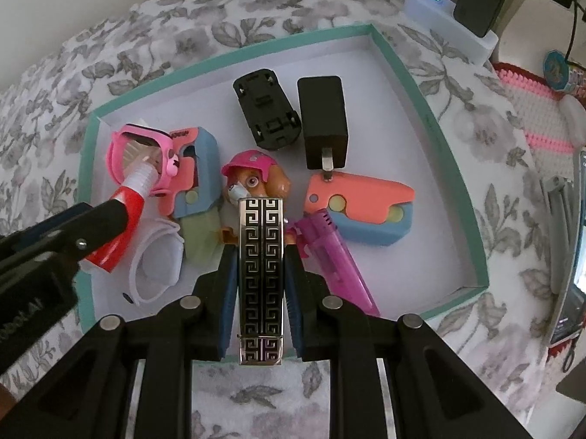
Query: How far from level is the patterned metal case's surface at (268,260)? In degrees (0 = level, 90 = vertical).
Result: 10 deg
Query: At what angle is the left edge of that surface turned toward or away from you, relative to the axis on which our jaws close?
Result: away from me by 3 deg
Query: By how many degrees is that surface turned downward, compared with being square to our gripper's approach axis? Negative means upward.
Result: -33
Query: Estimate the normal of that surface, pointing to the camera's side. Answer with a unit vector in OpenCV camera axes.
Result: (0.08, -0.18, -0.98)
